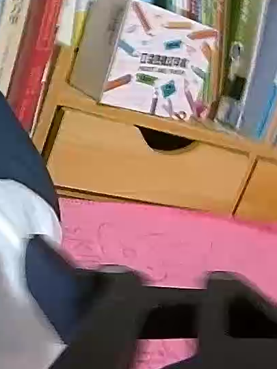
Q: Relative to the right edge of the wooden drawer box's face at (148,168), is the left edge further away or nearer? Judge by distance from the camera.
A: Nearer.
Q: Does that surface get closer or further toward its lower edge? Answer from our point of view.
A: Further.
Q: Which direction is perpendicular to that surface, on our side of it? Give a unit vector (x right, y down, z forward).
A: [0.48, 0.37, -0.80]
